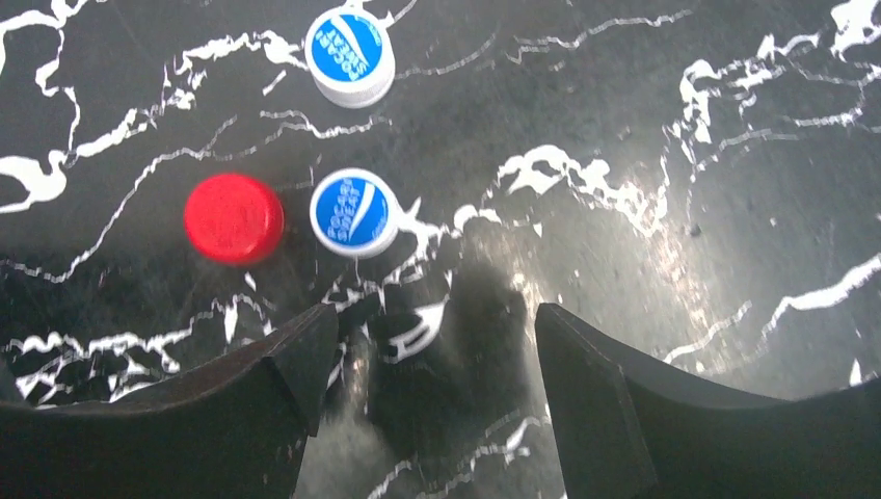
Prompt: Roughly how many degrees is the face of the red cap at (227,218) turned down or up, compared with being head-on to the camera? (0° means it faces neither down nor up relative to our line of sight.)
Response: up by 7°

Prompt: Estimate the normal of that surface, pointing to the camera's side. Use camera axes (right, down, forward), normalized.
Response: x=0.09, y=-0.06, z=-0.99

